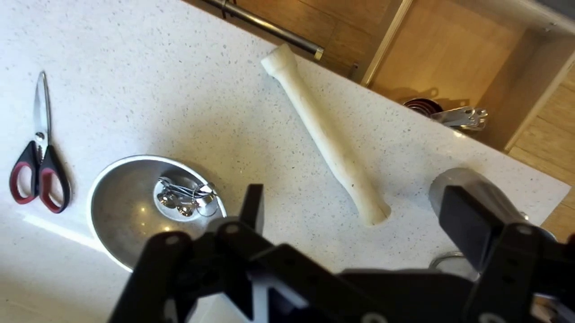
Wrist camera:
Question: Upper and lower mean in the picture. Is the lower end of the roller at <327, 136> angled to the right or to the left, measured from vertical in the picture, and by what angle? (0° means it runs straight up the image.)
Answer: 32° right.

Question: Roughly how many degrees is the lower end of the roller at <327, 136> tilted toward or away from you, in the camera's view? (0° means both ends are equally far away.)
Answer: 7° away.

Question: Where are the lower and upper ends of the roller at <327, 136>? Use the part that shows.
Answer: <381, 222> and <272, 50>

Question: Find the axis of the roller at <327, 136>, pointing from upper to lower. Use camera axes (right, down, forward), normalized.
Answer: (0.55, 0.83, 0.10)

